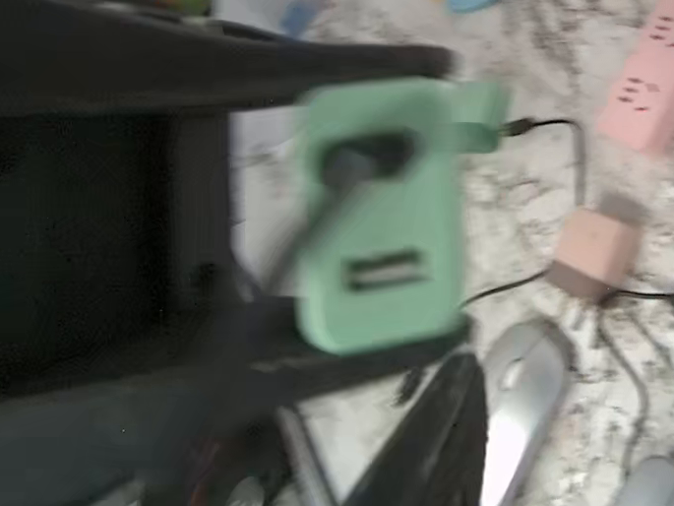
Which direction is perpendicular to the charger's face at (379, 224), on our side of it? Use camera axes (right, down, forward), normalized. x=-0.07, y=0.20, z=-0.98
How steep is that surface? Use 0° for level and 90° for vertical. 55°
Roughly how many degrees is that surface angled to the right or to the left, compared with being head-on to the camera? Left by 1°
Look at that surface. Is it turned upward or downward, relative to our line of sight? Down
